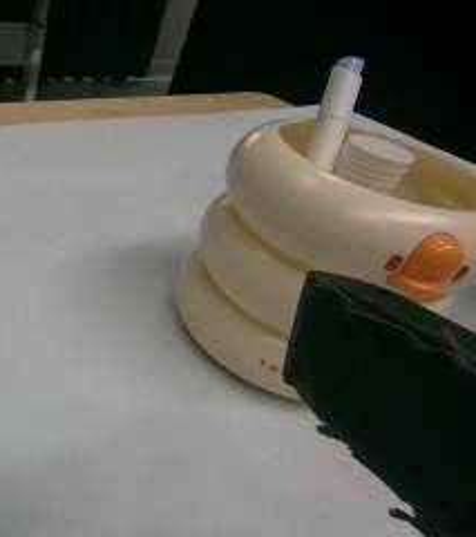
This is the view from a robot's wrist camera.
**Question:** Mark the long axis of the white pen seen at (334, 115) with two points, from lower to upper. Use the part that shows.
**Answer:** (316, 169) and (353, 56)

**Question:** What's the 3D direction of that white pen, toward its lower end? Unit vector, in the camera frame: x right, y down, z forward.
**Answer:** [-0.28, 0.95, -0.12]

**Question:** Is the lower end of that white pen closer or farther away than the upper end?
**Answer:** closer

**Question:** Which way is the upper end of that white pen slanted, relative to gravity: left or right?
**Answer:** left

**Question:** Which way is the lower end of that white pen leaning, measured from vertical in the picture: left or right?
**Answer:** left

